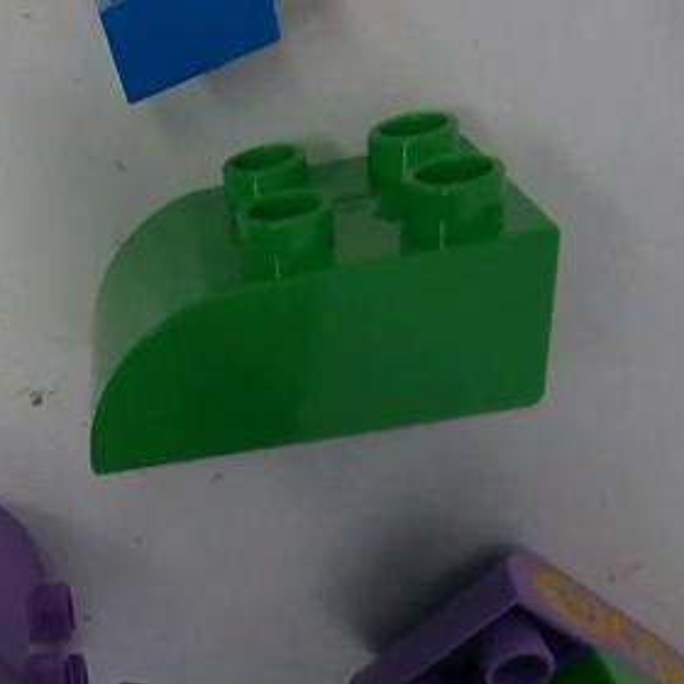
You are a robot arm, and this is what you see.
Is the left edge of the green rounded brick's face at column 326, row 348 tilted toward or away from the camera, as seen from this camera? toward
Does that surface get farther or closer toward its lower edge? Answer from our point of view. farther
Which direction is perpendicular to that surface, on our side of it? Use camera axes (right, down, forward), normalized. [0.18, 0.44, -0.88]
